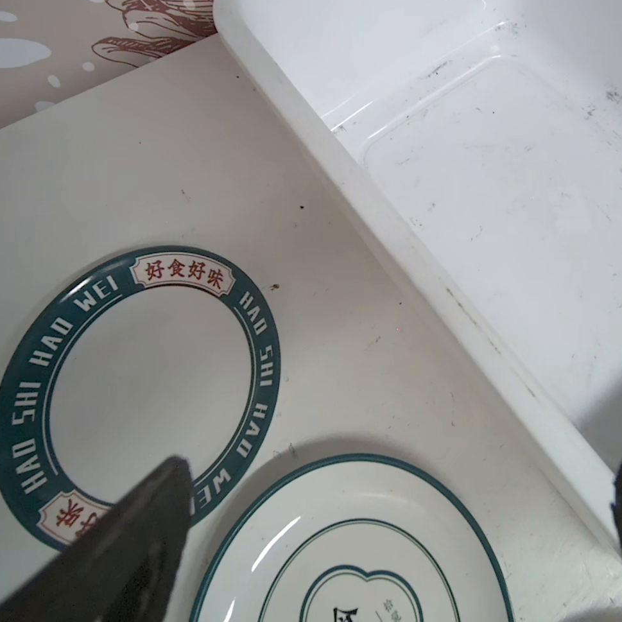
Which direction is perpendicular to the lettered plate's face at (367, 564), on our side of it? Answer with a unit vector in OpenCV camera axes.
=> [-0.16, -0.23, -0.96]
